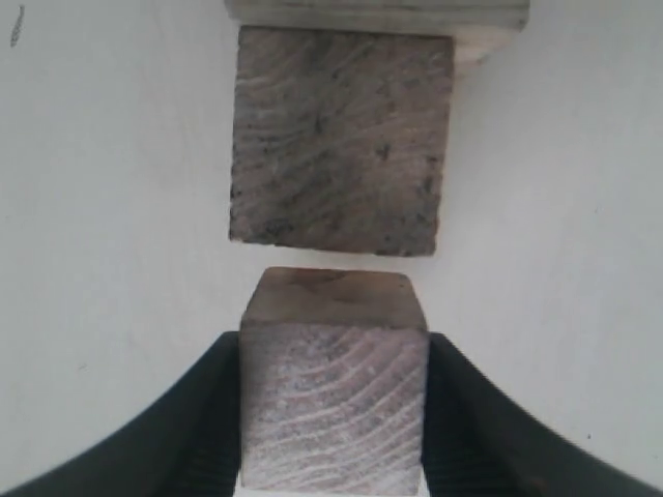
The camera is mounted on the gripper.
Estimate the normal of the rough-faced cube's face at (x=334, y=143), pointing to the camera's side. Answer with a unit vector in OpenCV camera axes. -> (-0.07, 0.17, -0.98)
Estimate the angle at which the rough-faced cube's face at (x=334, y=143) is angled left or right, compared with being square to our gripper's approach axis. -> 5 deg left
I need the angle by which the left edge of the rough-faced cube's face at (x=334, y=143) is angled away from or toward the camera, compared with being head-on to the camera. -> 4 deg away
